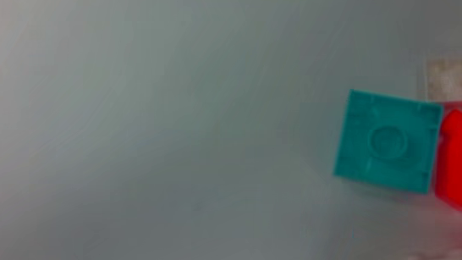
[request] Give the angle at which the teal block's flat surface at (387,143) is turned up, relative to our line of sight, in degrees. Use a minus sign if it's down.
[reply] 6
